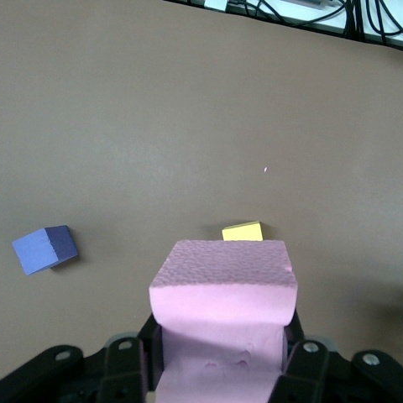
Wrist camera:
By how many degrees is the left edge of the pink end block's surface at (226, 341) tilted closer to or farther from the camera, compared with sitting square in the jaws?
1° closer
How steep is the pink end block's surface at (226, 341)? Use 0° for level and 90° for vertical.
14°
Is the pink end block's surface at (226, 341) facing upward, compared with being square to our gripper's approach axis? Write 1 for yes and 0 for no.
0
